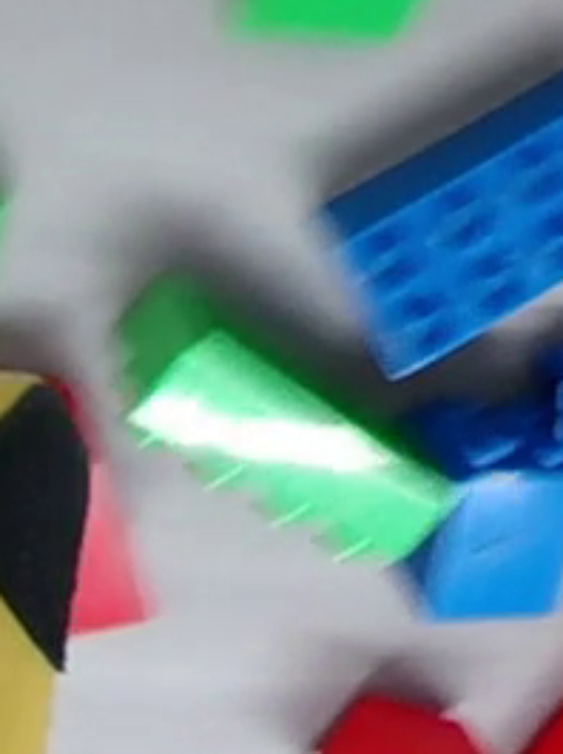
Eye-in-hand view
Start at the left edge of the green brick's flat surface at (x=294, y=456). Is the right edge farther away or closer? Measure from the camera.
farther away
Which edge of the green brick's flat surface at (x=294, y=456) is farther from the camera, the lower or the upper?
lower
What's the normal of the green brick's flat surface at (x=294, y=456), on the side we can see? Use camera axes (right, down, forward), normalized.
[0.26, 0.44, -0.86]
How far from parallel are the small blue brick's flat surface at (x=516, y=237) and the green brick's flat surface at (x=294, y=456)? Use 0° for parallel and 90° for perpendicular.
5 degrees
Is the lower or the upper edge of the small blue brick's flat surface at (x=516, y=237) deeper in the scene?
lower
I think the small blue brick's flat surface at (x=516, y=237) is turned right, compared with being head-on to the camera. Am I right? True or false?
true
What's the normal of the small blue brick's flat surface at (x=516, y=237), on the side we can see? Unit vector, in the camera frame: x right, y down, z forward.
[0.22, 0.38, -0.90]
